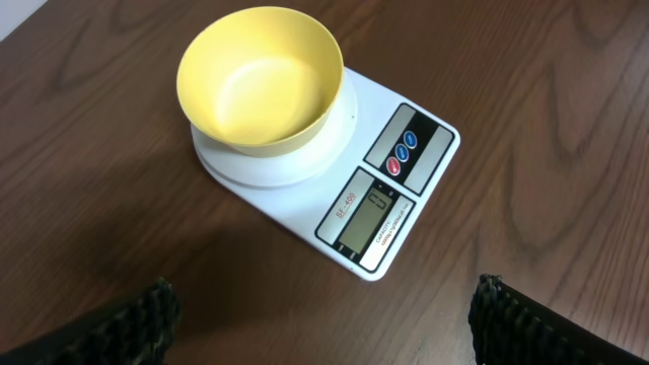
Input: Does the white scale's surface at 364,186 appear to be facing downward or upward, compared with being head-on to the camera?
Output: up
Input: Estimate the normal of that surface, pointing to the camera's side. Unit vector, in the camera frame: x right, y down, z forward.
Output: [0.03, -0.30, -0.95]
